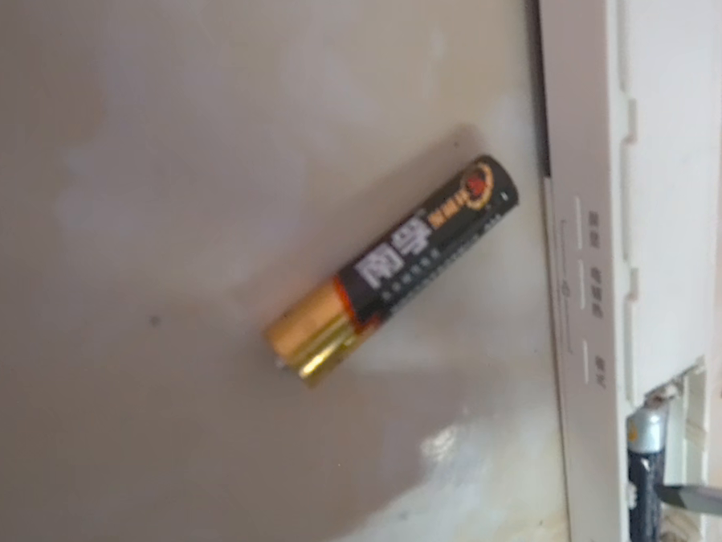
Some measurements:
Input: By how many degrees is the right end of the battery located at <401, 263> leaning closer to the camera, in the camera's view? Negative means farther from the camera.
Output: -9
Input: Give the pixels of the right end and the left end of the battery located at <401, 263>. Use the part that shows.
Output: <505, 171> and <283, 367>
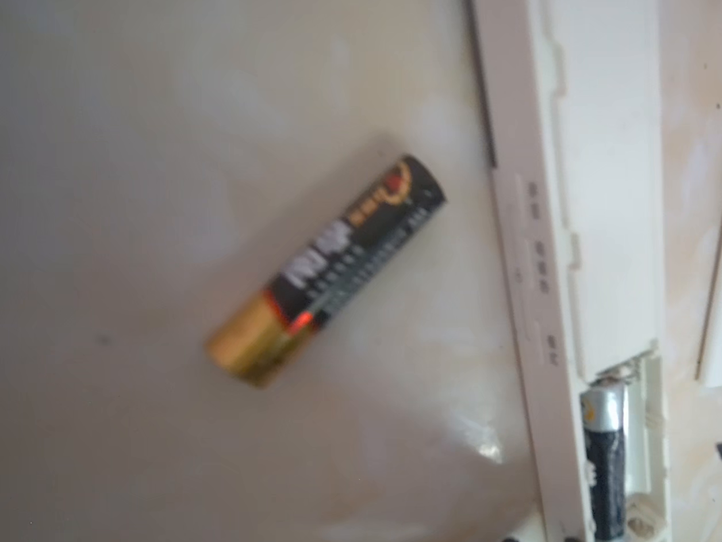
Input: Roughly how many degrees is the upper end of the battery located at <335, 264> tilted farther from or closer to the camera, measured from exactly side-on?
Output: 2 degrees farther
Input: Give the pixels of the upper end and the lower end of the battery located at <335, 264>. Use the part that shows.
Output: <428, 170> and <228, 371>
